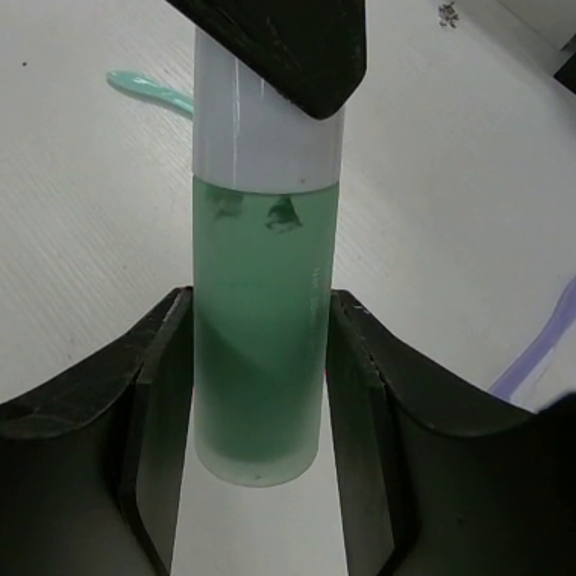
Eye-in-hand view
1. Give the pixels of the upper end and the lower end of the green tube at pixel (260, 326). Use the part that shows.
(265, 179) and (254, 485)
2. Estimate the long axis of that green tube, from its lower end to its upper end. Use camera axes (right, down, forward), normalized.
x=0.05, y=-0.88, z=-0.47
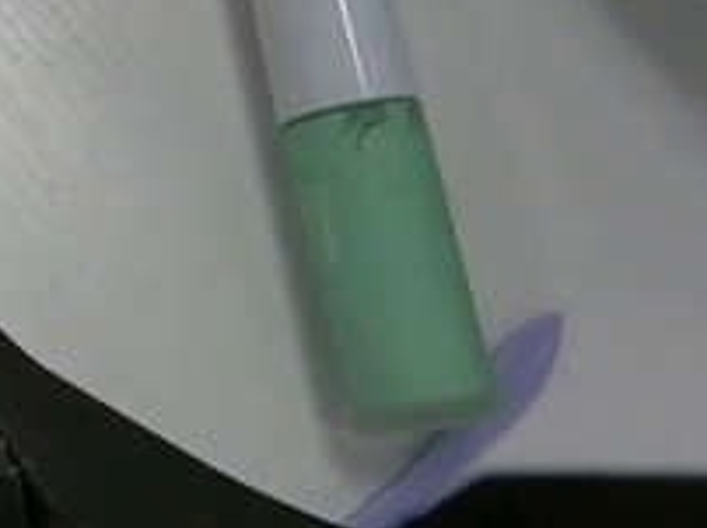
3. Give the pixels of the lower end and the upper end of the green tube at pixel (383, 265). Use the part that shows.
(417, 430) and (349, 106)
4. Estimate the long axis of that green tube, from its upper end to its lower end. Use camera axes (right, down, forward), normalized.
x=0.17, y=0.99, z=-0.03
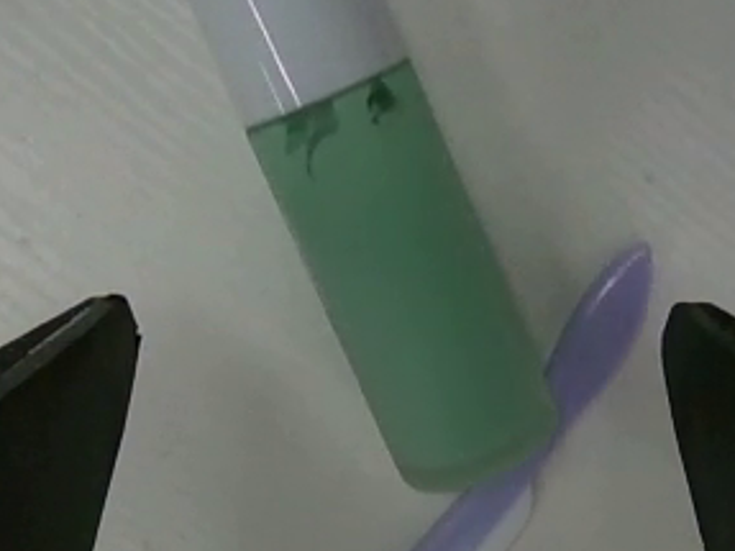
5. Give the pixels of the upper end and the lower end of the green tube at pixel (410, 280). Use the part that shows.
(331, 93) and (492, 474)
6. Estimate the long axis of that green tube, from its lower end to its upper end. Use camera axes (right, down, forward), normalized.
x=-0.39, y=-0.89, z=-0.25
